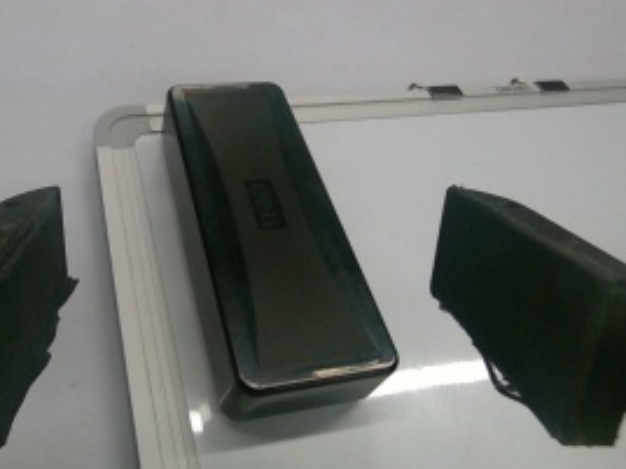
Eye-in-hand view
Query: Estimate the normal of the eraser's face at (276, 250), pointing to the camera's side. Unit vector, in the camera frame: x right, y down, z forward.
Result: (0.28, -0.56, -0.78)
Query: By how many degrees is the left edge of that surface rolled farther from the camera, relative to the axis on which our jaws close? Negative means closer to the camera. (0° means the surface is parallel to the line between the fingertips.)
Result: -6
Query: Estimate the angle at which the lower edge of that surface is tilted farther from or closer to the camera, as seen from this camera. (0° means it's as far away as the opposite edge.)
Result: Closer to the camera by 33°
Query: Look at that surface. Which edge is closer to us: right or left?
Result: The left edge
